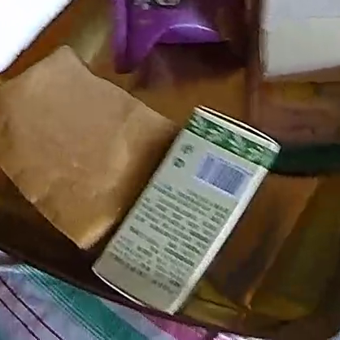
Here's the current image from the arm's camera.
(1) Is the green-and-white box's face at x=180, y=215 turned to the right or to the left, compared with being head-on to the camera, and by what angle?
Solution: 11° left
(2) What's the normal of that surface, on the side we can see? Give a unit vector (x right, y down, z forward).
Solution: x=-0.21, y=-0.02, z=-0.98
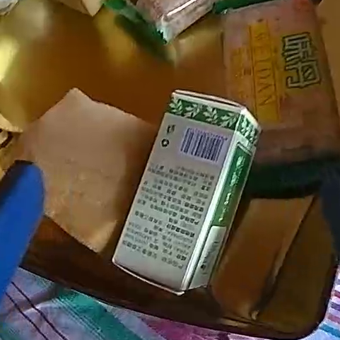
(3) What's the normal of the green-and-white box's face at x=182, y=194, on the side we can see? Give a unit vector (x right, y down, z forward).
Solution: x=-0.40, y=-0.17, z=-0.90
